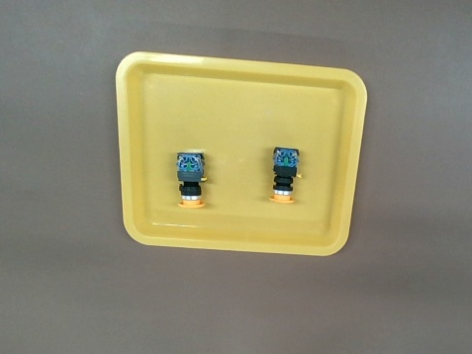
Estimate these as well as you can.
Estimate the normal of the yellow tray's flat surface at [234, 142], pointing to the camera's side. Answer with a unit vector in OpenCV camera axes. (-0.09, 0.16, -0.98)
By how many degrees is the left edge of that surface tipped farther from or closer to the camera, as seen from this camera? Farther from the camera by 5°
